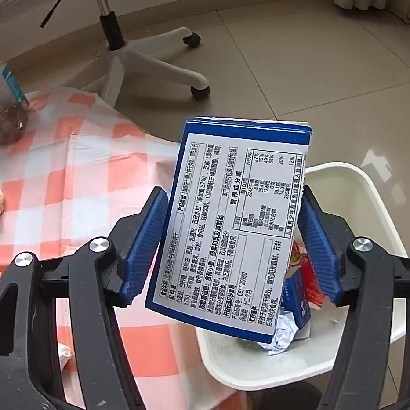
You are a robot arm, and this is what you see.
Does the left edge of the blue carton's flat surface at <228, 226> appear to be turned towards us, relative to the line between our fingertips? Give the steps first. Normal (right, down, forward): x=-0.34, y=-0.11, z=-0.93
Line between the fingertips: x=1.00, y=0.02, z=-0.10
Result: no
